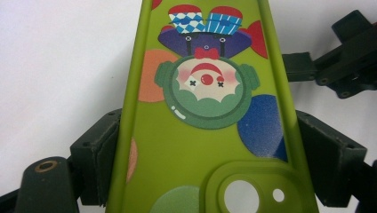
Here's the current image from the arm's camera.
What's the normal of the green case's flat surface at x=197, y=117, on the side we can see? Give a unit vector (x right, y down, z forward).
x=0.03, y=-0.36, z=-0.93
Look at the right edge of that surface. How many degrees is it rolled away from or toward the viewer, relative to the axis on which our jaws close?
2° away from the viewer.
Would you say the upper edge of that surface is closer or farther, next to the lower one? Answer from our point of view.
Farther.
